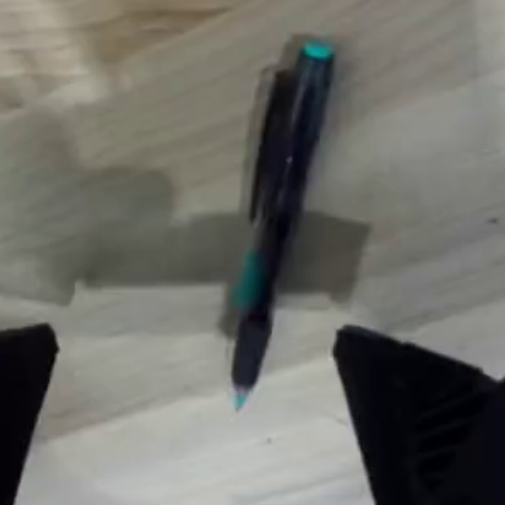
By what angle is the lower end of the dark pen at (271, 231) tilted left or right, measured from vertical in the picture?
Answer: left by 11°
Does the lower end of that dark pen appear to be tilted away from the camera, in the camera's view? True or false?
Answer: true
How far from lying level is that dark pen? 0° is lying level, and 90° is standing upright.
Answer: 0°
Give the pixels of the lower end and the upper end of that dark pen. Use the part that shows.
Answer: (235, 408) and (310, 40)
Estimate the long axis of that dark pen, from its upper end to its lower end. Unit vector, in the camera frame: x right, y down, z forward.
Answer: x=-0.14, y=0.80, z=0.59
